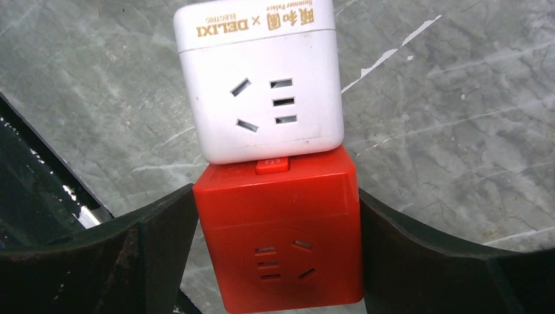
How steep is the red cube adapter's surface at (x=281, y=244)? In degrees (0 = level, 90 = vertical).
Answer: 8 degrees
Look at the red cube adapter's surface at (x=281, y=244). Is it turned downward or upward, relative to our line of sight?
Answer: downward
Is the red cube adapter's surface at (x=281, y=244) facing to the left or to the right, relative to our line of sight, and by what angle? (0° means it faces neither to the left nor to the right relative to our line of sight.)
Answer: 2 degrees to the left
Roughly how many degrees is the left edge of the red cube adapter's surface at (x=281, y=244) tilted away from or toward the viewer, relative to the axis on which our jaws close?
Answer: 1 degree away from the viewer
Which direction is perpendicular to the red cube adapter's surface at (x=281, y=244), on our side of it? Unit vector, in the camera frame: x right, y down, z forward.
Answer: (-0.05, 0.31, -0.95)
